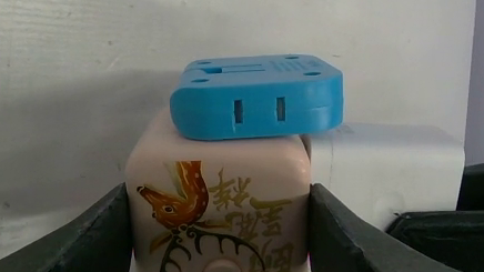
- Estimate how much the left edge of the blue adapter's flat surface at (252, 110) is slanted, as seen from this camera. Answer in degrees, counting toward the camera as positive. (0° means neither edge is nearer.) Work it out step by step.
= Normal (right, down, forward): (0.09, 0.30, -0.95)
Result: 7
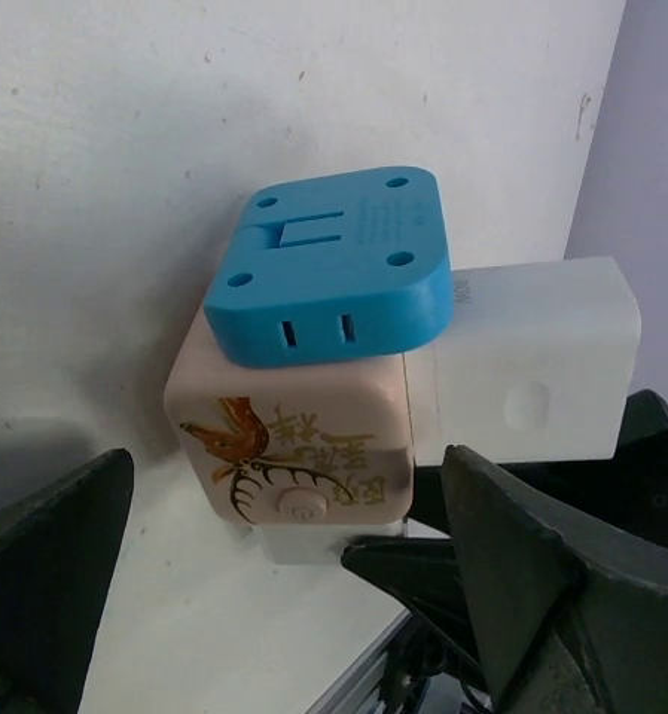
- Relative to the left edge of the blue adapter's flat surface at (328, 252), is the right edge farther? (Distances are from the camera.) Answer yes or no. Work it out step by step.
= Normal (right, down, forward): (-0.16, -0.78, -0.61)
Result: No
